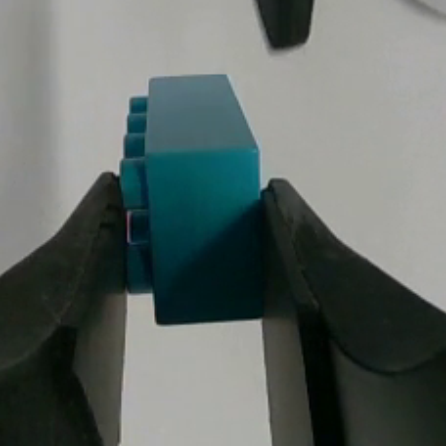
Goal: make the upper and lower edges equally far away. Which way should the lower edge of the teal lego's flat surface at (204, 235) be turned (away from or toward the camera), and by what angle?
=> turn it toward the camera by 22 deg
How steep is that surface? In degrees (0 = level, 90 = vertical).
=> 35 deg
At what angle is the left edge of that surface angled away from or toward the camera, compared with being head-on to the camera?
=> toward by 6 deg
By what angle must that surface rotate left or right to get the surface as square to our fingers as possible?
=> turn it left by 6 deg
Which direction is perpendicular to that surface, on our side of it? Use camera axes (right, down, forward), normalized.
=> x=0.11, y=0.36, z=-0.92
